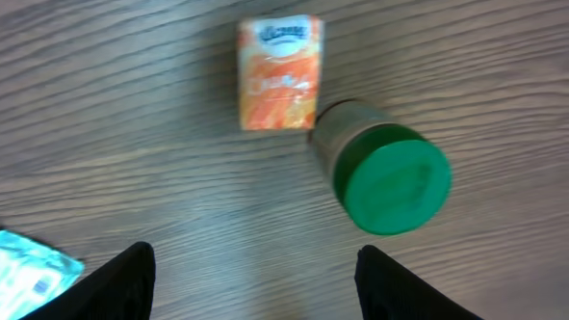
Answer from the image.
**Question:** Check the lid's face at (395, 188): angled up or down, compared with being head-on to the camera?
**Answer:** Down.

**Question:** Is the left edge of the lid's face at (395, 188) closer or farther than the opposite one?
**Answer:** Closer.

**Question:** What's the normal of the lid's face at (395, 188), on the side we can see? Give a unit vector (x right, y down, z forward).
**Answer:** (0.15, 0.38, -0.91)

